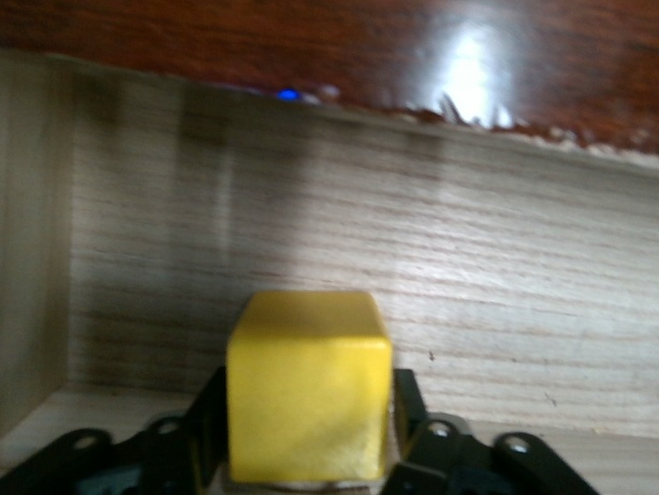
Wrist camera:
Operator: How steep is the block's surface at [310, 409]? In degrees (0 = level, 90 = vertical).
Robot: 4 deg
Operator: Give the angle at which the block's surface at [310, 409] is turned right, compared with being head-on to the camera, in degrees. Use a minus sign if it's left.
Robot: -3
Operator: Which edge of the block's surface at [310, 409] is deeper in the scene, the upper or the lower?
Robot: The lower edge
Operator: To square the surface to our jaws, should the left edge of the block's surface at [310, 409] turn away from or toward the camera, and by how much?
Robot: Turn it 1 deg away from the camera
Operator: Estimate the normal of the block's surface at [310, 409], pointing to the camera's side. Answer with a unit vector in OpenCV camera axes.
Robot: x=0.00, y=0.13, z=-0.99
